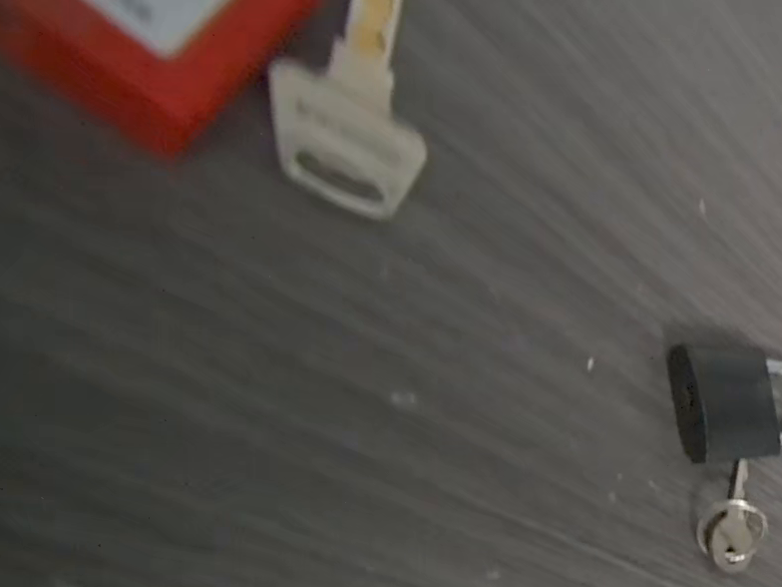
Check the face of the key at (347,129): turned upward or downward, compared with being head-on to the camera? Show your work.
Normal (right, down, forward): x=0.31, y=-0.25, z=-0.92
Result: Up
